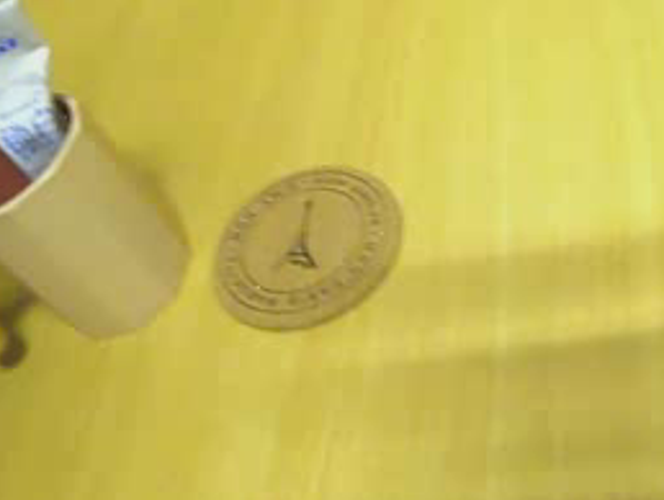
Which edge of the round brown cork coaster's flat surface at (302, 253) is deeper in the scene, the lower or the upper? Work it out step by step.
Normal (right, down, forward): x=-0.38, y=-0.56, z=-0.74
Result: the upper edge
